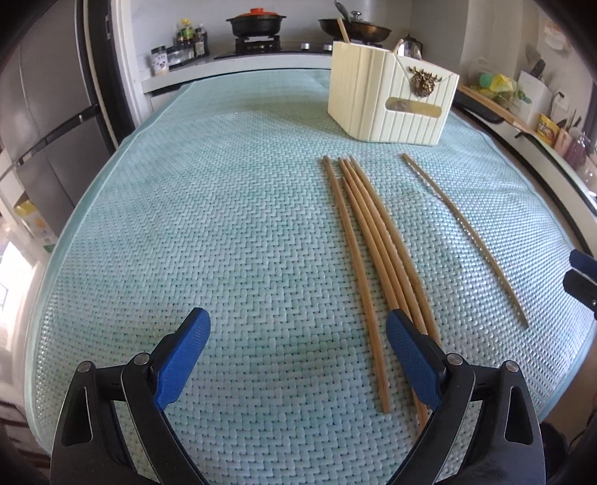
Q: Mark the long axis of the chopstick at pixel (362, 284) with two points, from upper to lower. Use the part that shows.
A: (325, 156) and (387, 413)
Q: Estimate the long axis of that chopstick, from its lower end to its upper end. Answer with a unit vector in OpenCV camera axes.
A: (-0.08, -0.78, 0.62)
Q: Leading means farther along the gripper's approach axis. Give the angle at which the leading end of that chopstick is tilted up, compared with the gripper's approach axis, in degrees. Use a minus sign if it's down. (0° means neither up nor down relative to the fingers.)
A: 37
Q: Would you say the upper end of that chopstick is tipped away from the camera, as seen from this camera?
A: yes
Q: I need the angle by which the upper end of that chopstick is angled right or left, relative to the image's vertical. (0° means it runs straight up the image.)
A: left by 14 deg
